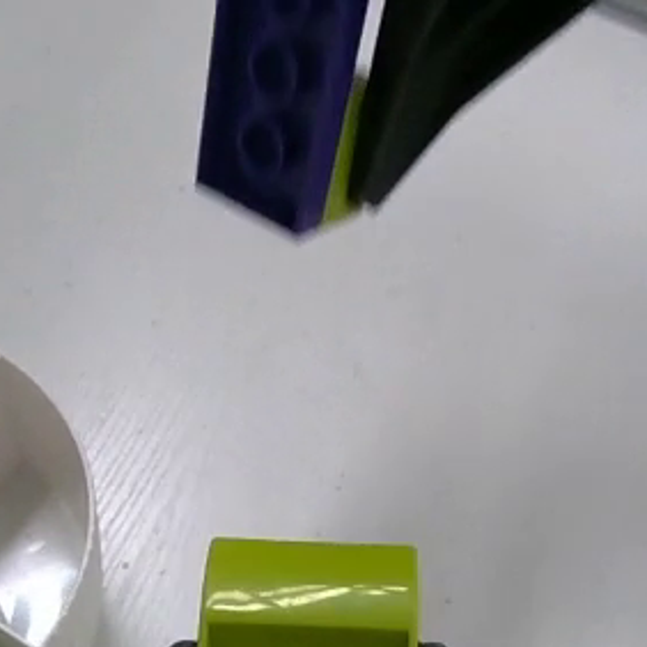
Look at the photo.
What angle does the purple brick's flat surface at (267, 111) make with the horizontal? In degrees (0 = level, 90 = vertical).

70°

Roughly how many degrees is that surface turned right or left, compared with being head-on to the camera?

36° left

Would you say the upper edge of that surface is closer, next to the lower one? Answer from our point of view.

yes

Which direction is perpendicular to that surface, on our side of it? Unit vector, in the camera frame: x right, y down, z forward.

x=-0.54, y=0.28, z=-0.79

